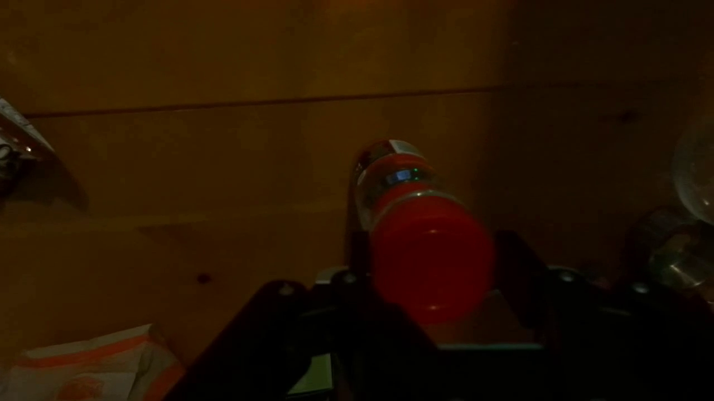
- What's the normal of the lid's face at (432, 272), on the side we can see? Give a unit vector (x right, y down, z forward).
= x=0.01, y=0.30, z=-0.95
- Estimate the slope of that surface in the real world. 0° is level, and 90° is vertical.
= 7 degrees.
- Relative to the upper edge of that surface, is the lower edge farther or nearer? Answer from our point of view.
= Farther.
